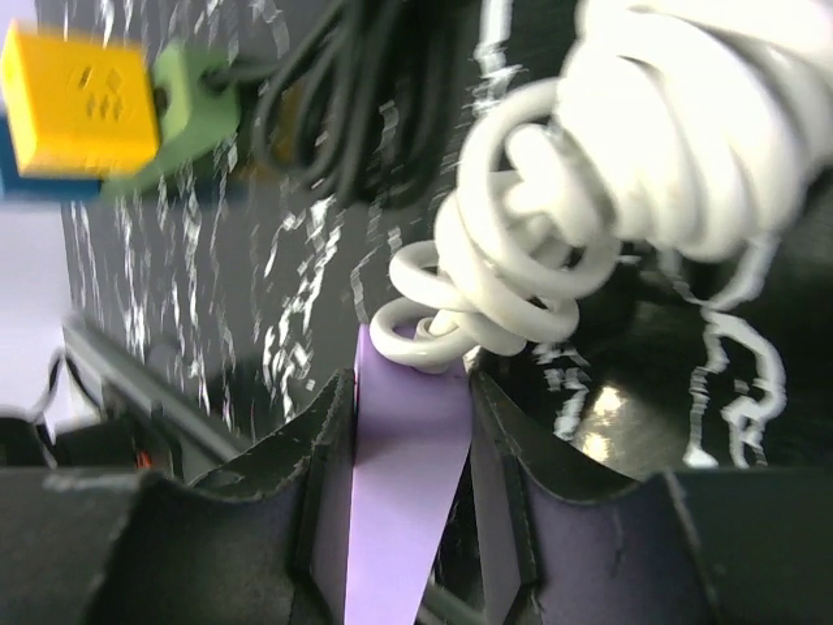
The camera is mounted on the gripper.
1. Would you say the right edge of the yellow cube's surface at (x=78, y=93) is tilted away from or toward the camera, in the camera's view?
away
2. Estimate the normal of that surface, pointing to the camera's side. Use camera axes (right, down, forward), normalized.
x=0.69, y=0.01, z=-0.73
